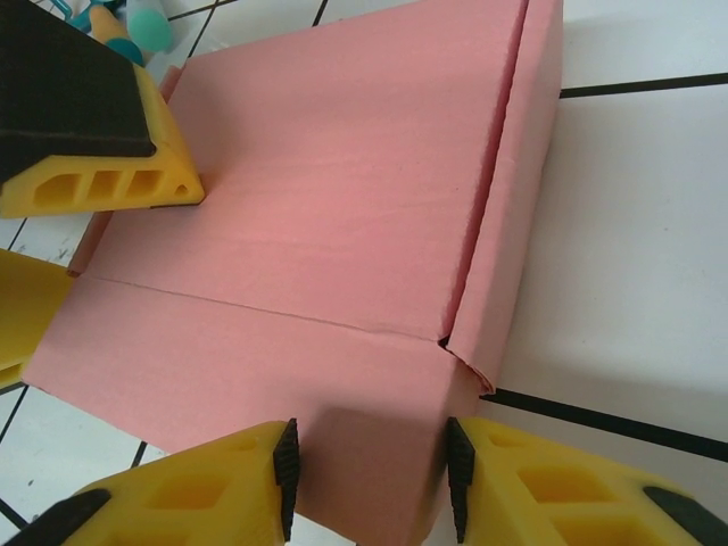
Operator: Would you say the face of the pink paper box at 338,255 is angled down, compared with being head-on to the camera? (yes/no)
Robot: no
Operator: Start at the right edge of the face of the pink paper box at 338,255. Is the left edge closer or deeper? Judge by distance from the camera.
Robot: deeper
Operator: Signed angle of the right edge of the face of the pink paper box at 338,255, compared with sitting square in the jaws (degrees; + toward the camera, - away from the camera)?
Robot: 25
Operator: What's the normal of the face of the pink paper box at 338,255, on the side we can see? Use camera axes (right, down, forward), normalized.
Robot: x=-0.45, y=-0.37, z=-0.81
